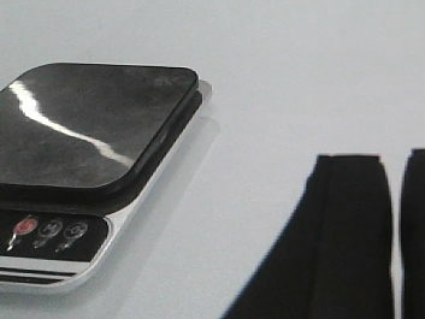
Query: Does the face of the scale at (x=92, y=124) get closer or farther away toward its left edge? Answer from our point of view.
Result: farther away
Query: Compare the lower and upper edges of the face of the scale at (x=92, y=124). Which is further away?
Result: the upper edge
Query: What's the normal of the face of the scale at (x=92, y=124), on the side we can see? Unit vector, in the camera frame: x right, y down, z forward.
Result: x=-0.15, y=-0.79, z=-0.59
